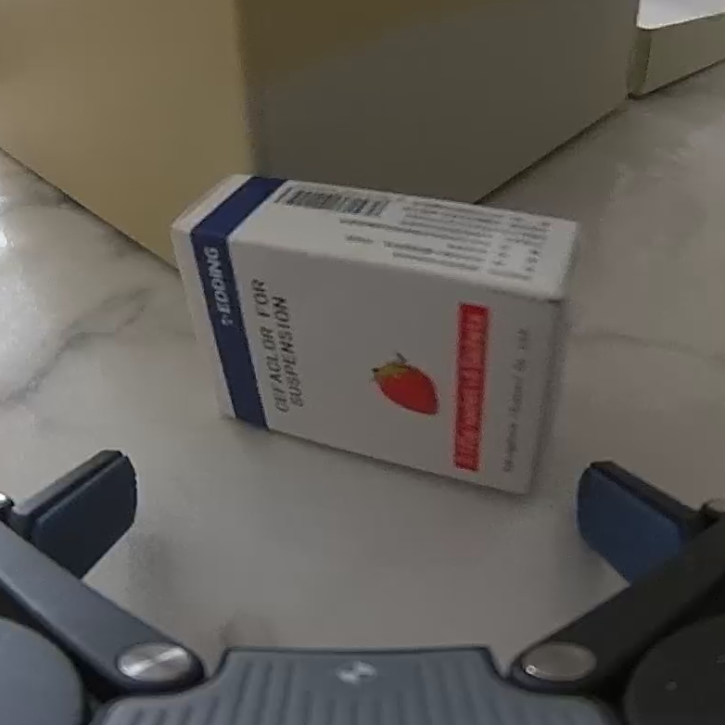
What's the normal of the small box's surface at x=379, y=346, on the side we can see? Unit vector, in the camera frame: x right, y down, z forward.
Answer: (-0.37, 0.63, -0.68)
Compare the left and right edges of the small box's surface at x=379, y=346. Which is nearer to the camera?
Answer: Right.
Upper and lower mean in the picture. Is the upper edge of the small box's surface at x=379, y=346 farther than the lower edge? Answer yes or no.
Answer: No.
